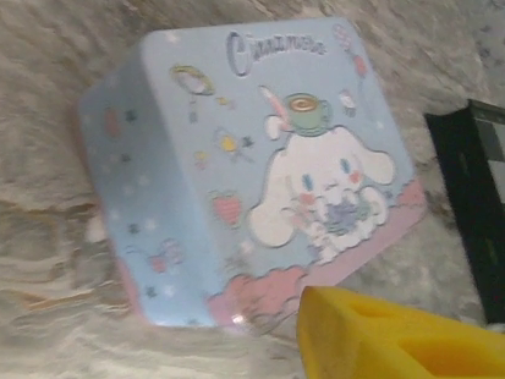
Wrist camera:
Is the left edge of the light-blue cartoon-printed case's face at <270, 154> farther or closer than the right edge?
closer
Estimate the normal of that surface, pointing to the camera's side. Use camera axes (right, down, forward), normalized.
x=0.72, y=-0.21, z=-0.66
